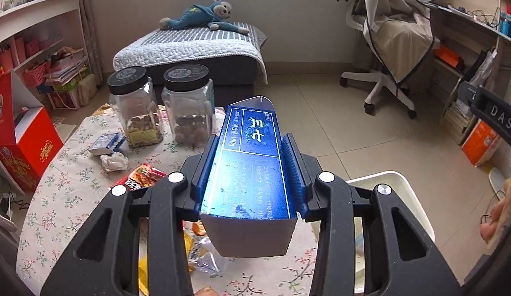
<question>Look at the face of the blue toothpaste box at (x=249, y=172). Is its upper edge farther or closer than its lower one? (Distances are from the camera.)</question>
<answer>Farther.</answer>
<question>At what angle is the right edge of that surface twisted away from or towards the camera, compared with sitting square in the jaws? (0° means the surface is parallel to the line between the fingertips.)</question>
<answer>Away by 5°.</answer>
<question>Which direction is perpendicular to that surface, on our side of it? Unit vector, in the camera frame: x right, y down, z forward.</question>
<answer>[0.10, -0.79, -0.61]</answer>
